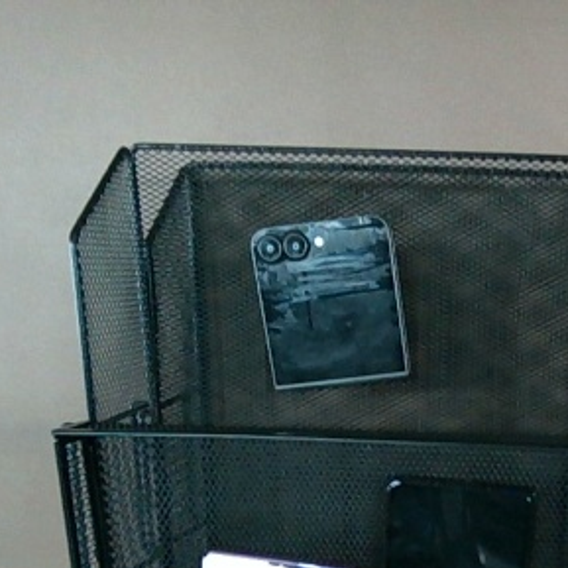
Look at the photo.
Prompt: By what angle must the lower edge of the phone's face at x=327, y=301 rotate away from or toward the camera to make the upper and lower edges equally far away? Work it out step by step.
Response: Normal (right, down, forward): (-0.25, 0.01, -0.97)
Result: Turn it toward the camera by 2°.

